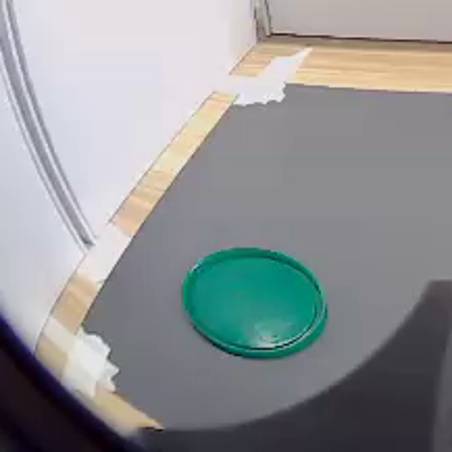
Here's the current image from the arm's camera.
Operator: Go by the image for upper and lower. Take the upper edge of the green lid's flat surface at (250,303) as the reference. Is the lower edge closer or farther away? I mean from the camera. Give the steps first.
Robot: Normal (right, down, forward): [-0.25, -0.72, -0.65]
Result: Closer
